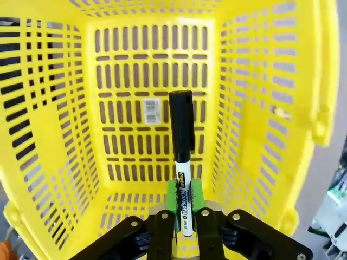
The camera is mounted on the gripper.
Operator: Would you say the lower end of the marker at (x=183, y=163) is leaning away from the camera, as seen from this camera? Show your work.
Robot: Ends: lower (x=186, y=236); upper (x=180, y=90)
Axis, upper to lower (right, down, forward): (0.06, 0.96, 0.29)
Result: Yes
